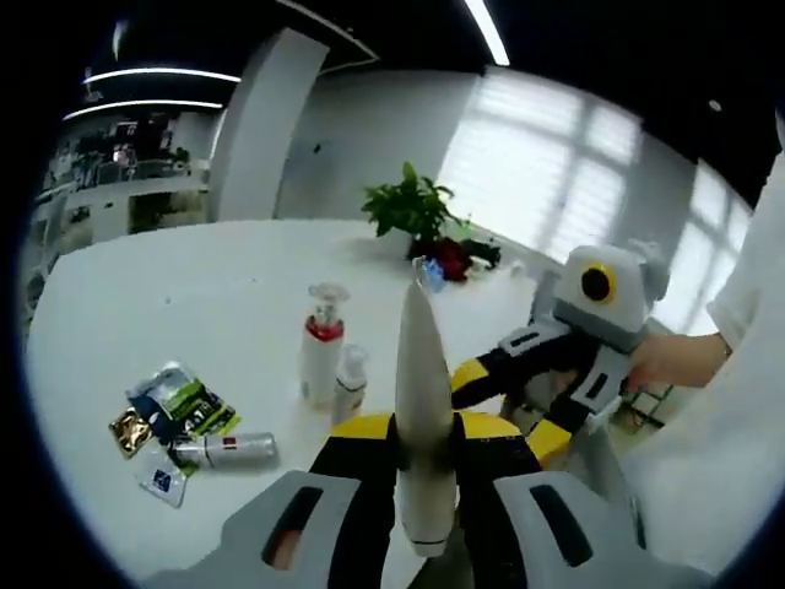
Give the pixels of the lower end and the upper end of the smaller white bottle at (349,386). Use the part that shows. (342,427) and (357,345)
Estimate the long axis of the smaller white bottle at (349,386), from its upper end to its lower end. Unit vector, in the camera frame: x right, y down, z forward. x=-0.24, y=0.92, z=0.30
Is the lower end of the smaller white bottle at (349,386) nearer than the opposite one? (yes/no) no
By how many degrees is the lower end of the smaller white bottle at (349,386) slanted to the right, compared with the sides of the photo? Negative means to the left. -10
